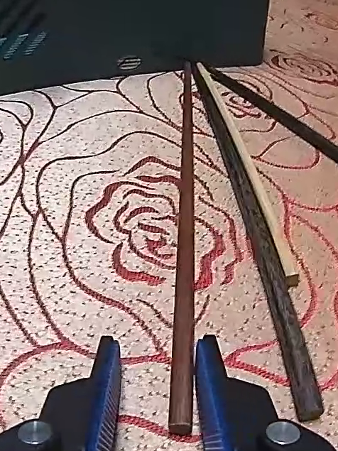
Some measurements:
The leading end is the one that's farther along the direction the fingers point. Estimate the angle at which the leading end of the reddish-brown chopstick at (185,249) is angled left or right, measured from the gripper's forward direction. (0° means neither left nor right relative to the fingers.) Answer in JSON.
{"direction": "right", "degrees": 5}
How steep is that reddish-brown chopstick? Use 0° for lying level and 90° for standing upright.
0°.
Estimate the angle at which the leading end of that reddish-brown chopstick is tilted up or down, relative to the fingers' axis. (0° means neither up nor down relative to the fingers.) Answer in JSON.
{"direction": "up", "degrees": 29}
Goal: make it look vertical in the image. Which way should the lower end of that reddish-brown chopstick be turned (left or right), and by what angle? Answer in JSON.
{"turn": "right", "degrees": 1}
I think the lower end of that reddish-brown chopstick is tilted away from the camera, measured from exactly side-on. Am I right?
Nope.
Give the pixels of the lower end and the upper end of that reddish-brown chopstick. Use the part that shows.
(179,435) and (187,62)
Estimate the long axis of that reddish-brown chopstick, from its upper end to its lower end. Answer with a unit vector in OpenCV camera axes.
x=-0.04, y=0.67, z=-0.74
